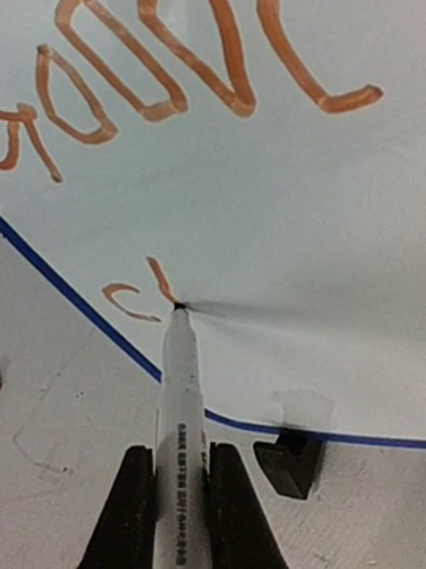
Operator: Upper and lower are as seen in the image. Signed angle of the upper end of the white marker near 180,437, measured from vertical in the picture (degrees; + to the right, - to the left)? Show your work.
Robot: Ends: upper 177,306; lower 183,568
Result: -1
